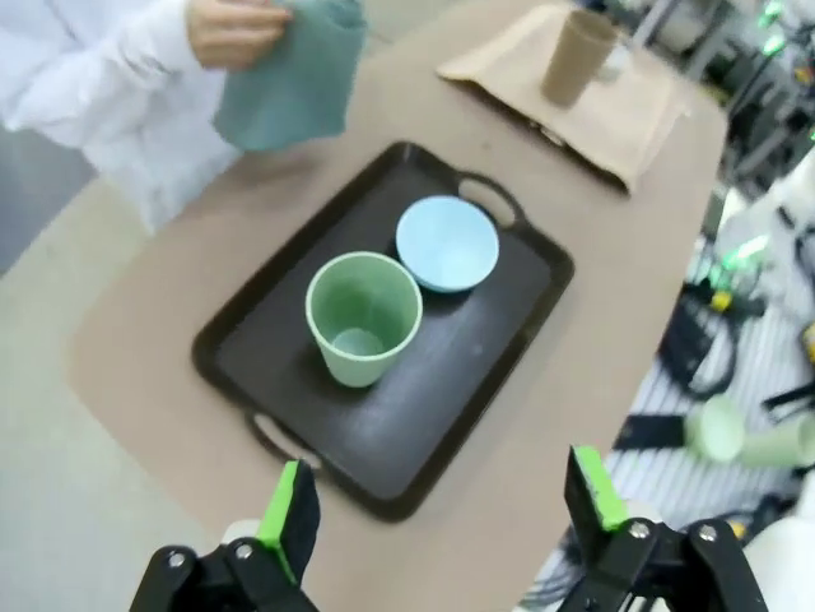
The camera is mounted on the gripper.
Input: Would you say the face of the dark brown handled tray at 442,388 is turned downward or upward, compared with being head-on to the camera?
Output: up
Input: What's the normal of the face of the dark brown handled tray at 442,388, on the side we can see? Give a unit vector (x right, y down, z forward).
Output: [0.14, -0.37, -0.92]
